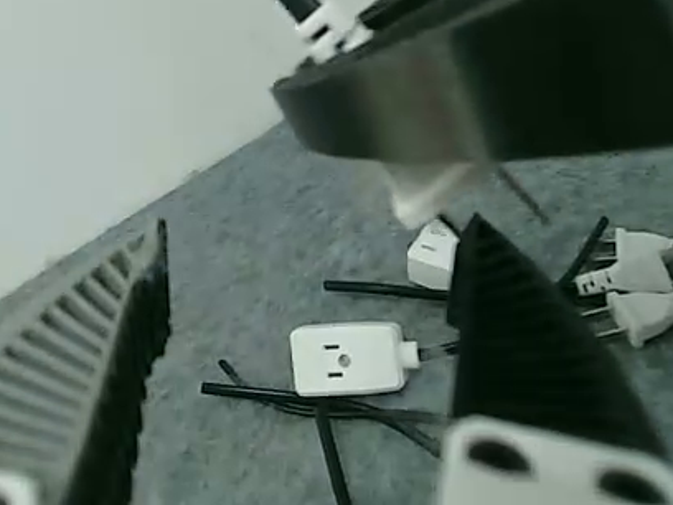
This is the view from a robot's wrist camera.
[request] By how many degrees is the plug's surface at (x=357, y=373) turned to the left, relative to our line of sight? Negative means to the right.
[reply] 12
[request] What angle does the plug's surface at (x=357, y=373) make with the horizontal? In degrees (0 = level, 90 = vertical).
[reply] 42 deg
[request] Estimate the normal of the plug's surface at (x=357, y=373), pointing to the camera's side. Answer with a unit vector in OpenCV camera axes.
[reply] [-0.23, -0.13, -0.96]
